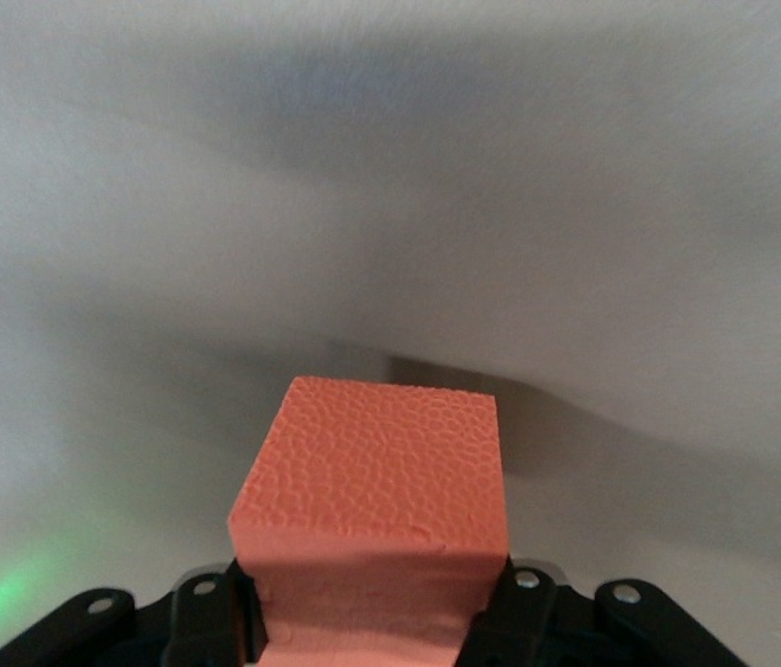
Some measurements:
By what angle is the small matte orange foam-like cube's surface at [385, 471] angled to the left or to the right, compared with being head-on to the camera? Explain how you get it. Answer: Normal (right, down, forward): (0.03, -0.81, -0.59)
Result: Right by 1°.
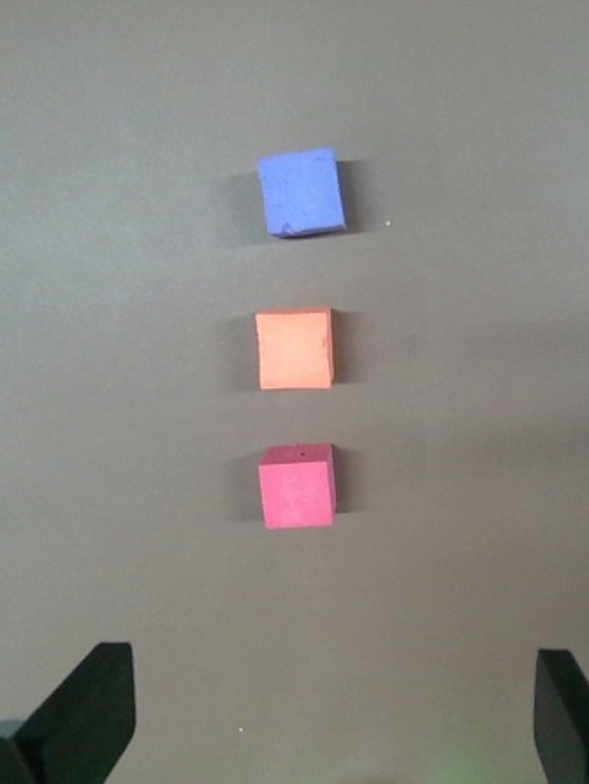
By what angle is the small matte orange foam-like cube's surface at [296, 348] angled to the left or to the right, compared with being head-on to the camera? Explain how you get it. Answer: Normal (right, down, forward): (-0.09, 0.13, -0.99)
Result: Left by 5°.
